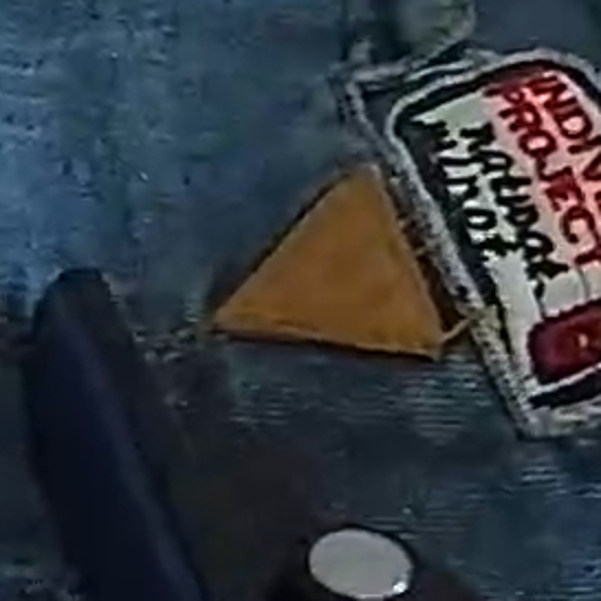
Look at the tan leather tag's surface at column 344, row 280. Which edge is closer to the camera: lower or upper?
the lower edge
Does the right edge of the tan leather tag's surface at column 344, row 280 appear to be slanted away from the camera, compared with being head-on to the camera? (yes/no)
yes
